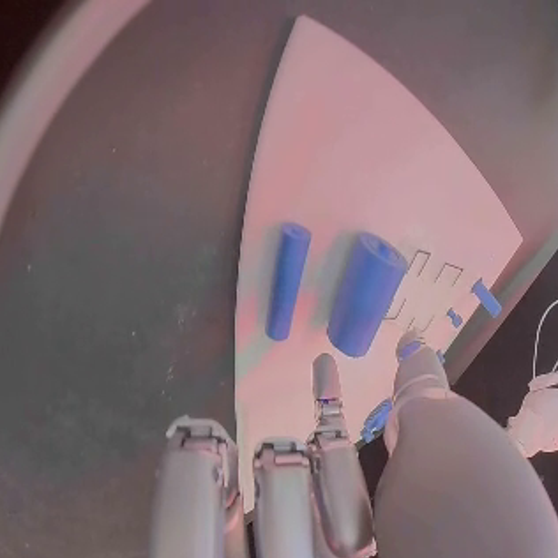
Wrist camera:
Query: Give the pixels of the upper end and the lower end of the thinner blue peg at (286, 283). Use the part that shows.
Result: (299, 225) and (276, 340)
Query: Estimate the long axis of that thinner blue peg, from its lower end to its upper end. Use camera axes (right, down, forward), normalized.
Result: x=0.19, y=-0.85, z=-0.49
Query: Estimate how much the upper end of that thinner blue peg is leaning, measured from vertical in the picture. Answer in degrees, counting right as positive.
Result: 12
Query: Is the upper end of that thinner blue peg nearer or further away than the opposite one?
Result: nearer
